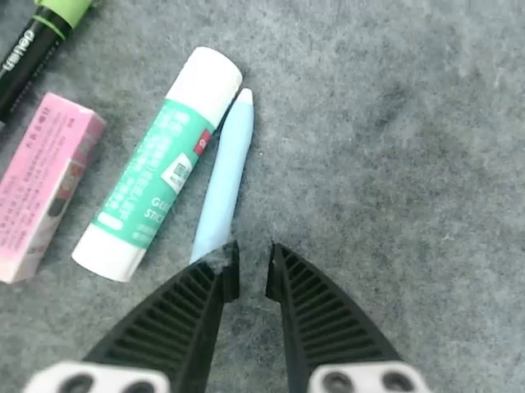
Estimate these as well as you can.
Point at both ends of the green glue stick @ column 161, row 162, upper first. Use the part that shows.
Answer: column 222, row 55 and column 97, row 273
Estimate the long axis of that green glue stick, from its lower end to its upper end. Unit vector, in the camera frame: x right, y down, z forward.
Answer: [0.45, -0.88, 0.14]
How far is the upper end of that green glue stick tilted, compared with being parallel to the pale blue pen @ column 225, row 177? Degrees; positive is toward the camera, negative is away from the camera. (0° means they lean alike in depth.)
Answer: 1
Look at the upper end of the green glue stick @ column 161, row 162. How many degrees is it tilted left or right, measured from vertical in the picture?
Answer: right by 30°
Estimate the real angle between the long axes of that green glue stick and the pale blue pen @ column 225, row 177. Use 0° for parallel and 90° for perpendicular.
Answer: 14°
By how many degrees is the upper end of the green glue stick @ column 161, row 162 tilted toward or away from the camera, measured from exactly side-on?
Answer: away by 6°
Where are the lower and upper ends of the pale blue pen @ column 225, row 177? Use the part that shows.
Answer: column 203, row 266 and column 248, row 88
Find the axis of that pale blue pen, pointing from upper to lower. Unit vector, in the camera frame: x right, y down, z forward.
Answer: [-0.23, 0.97, -0.09]
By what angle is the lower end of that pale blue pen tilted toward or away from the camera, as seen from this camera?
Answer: toward by 7°
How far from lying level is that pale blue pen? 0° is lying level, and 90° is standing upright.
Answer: 1°
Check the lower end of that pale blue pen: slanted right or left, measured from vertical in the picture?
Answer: left
